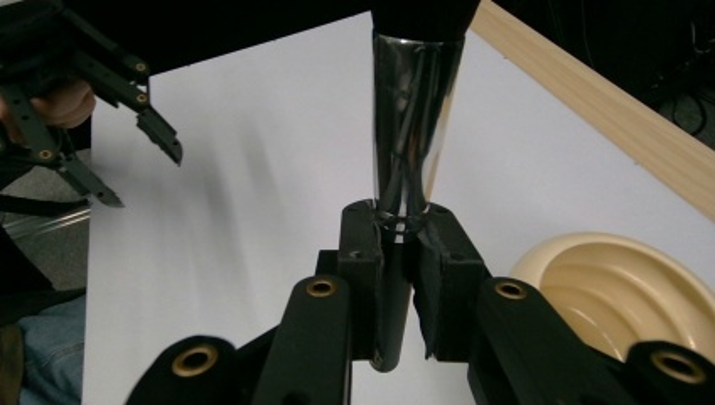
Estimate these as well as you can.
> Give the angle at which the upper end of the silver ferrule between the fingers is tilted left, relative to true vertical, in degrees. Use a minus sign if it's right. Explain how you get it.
Ends: upper [417, 34]; lower [398, 241]
Axis, lower to upper (right, down, forward): x=-0.01, y=-0.77, z=-0.64
Up: x=-0.10, y=-0.58, z=-0.81
Result: -4
